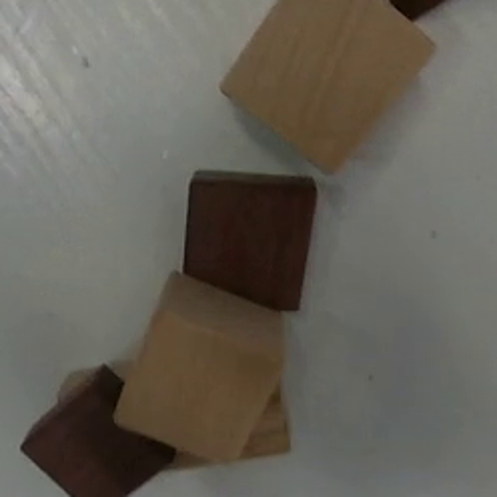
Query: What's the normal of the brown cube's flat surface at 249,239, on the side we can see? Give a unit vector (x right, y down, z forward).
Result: [0.02, 0.23, -0.97]
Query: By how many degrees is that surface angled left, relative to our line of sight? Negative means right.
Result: -1
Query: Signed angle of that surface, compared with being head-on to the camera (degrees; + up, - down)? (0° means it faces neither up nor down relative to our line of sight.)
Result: -13
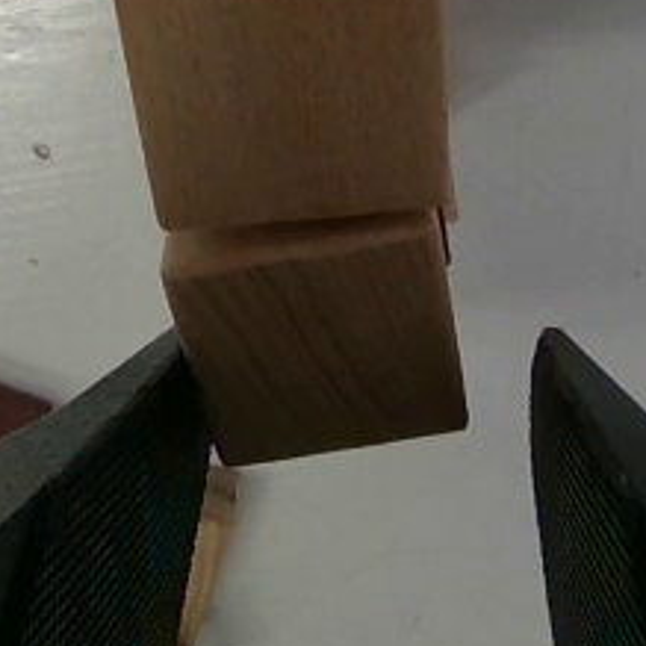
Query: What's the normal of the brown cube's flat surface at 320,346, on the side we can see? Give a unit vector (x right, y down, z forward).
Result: [-0.01, 0.64, -0.77]
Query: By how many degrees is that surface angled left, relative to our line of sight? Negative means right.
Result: 1
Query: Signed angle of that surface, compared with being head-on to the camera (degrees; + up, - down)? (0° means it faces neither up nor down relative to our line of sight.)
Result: -41
